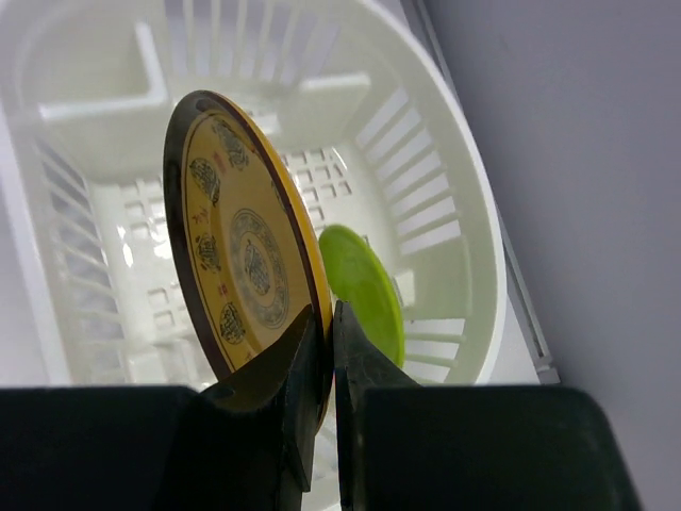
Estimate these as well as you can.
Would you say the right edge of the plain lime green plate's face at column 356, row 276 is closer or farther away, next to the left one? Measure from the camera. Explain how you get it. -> Normal (right, down, forward): (-0.86, 0.11, -0.51)
Result: closer
